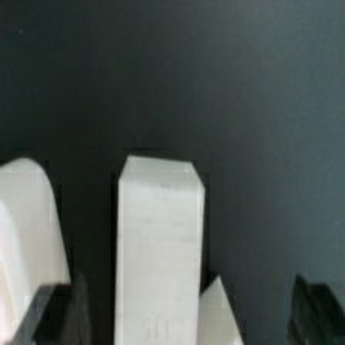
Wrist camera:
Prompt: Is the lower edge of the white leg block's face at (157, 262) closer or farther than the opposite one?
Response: Farther.

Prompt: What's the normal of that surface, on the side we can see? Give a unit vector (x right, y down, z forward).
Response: (0.03, 0.21, -0.98)

